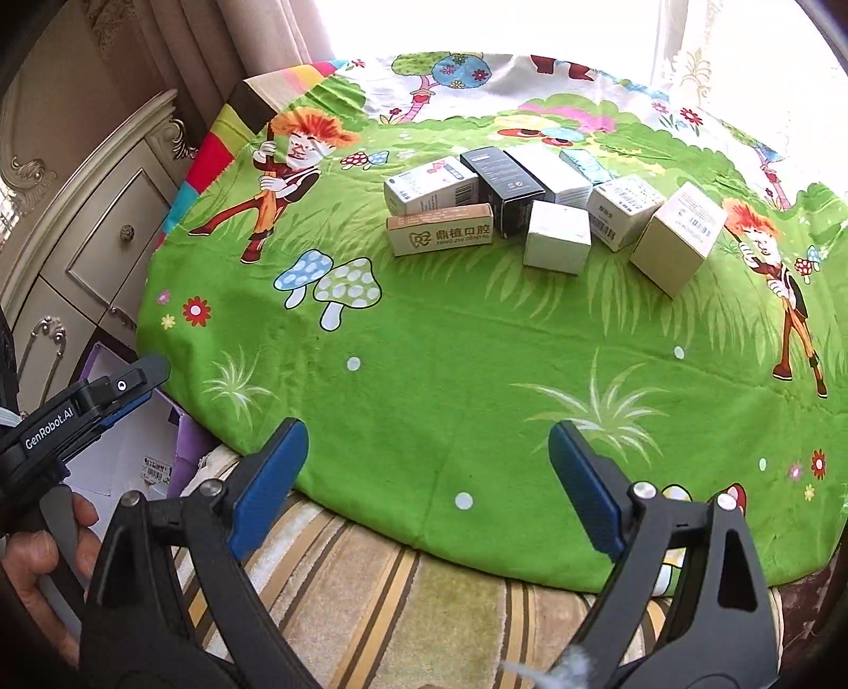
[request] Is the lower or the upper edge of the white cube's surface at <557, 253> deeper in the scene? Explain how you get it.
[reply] Normal (right, down, forward): x=-0.28, y=0.85, z=-0.45
Result: lower
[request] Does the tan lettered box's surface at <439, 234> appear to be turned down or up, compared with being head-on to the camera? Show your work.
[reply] Normal (right, down, forward): x=0.03, y=0.87, z=-0.49
Result: down
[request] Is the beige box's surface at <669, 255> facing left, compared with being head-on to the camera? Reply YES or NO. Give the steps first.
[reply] Normal (right, down, forward): x=-0.80, y=0.57, z=-0.20
Result: YES
